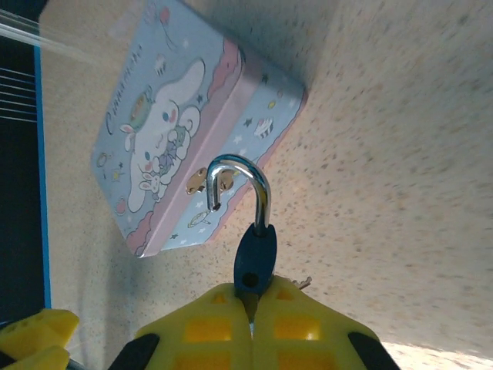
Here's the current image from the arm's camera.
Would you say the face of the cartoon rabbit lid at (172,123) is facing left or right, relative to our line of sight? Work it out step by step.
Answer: Normal (right, down, forward): (-0.65, -0.02, -0.76)
Result: Left
